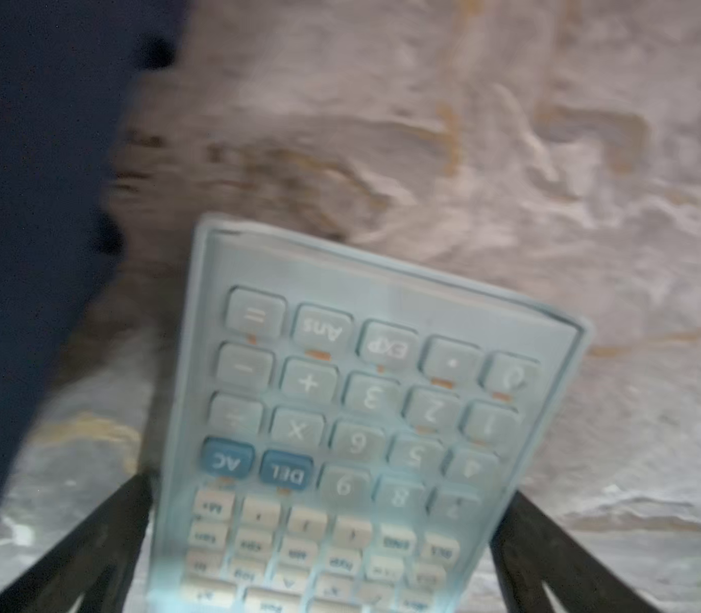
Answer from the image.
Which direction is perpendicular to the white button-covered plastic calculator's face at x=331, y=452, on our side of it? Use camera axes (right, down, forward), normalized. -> (0.11, 0.30, -0.95)
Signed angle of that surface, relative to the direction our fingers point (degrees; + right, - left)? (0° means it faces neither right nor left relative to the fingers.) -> 0
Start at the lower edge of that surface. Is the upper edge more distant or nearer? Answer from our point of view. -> Nearer
